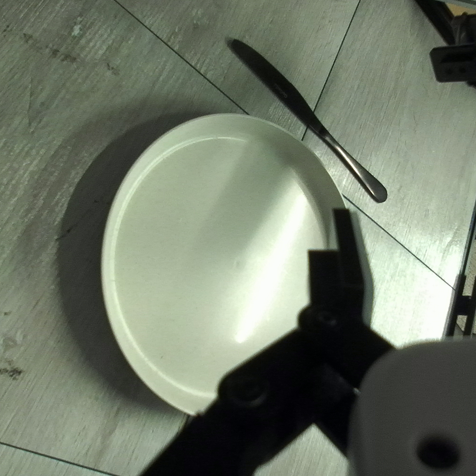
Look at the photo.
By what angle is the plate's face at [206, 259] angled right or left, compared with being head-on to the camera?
right by 30°
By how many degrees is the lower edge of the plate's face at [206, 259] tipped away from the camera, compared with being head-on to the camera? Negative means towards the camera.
-3
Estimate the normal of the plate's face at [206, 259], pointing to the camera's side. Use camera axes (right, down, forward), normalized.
(0.55, -0.08, -0.83)
